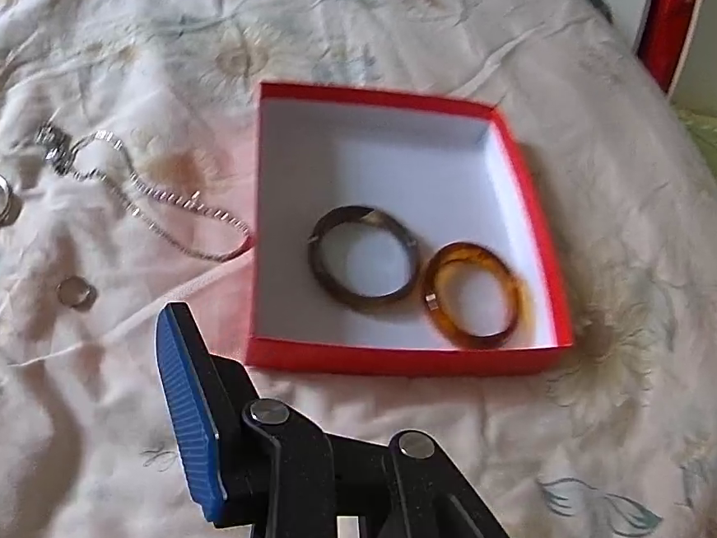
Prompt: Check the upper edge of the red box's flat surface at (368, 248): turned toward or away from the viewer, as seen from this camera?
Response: away from the viewer

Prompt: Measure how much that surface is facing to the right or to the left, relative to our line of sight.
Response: to the right by 19 deg

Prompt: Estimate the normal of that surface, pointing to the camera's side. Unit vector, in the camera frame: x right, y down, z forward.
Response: x=0.27, y=-0.52, z=-0.81

